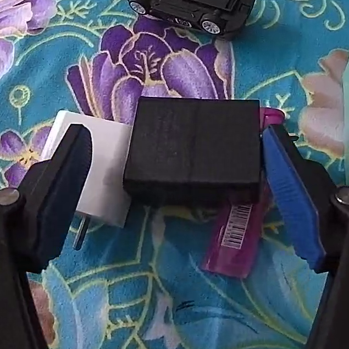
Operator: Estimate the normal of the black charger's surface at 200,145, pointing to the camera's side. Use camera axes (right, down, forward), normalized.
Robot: x=-0.11, y=-0.32, z=-0.94
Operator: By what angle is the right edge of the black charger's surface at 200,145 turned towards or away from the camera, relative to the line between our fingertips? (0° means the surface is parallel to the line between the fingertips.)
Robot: 7 degrees towards
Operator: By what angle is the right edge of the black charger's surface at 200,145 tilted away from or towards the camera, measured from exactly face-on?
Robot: 3 degrees towards
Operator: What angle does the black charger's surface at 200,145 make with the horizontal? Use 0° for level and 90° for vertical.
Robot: 4 degrees
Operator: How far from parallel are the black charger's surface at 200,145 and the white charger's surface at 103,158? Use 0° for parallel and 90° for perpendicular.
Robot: 2 degrees
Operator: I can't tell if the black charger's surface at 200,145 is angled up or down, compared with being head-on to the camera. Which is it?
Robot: up
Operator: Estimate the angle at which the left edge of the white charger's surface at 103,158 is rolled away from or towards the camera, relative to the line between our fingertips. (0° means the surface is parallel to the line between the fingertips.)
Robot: 7 degrees away
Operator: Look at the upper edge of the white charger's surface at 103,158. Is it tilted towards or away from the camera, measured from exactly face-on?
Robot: away
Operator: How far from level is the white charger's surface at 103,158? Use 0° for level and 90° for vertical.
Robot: 2 degrees
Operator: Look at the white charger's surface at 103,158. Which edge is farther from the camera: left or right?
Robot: left
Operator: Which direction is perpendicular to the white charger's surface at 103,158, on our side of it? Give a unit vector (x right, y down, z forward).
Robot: x=-0.11, y=-0.28, z=-0.95
